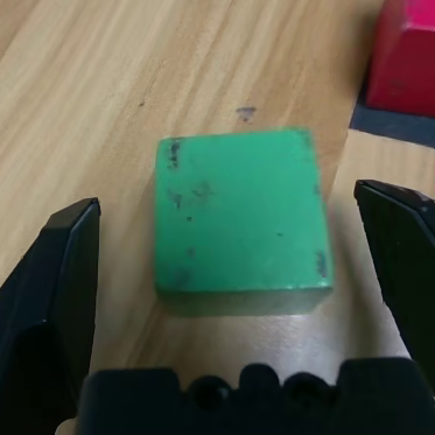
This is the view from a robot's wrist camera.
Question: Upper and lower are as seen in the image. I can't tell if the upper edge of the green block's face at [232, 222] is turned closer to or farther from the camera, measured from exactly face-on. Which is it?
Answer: farther

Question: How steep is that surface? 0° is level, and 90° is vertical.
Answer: 2 degrees

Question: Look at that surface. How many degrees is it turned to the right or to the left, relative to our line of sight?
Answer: left by 1 degree

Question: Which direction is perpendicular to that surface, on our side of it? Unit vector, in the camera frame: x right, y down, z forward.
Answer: [-0.04, -0.32, -0.95]

